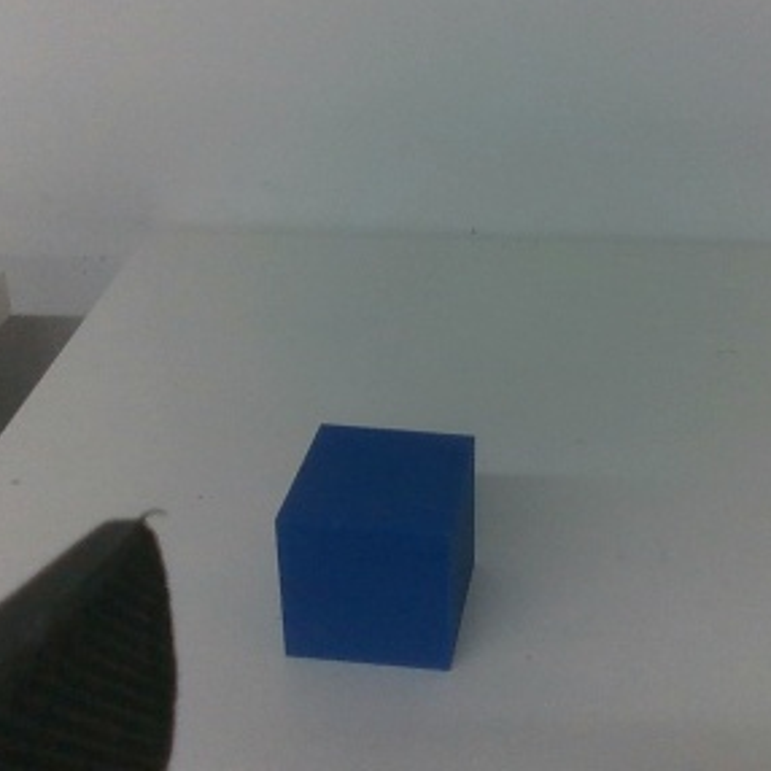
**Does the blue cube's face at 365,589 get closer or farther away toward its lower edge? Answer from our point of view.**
Farther away.

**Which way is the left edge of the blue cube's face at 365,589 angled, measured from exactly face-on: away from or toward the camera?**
Away.

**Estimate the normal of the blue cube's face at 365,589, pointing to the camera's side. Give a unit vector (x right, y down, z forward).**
x=-0.19, y=0.55, z=-0.81

